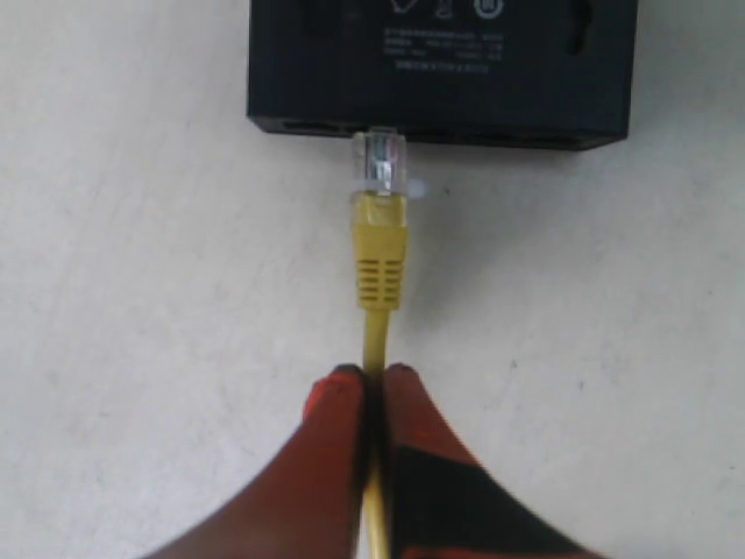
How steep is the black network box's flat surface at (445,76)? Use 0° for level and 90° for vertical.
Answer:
1 degree
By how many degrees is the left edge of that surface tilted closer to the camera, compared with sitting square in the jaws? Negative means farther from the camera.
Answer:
1
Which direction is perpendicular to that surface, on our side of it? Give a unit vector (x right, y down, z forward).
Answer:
(0.02, 0.10, -0.99)
